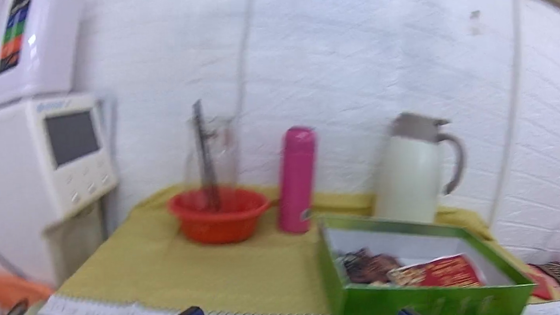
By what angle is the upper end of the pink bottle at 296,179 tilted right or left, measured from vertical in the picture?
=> Right by 4 degrees.
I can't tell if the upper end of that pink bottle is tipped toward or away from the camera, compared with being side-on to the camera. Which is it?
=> Toward the camera.
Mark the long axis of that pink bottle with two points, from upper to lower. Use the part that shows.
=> 300,126 and 293,232
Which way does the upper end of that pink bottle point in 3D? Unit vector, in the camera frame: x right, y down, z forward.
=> [0.05, -1.00, -0.08]
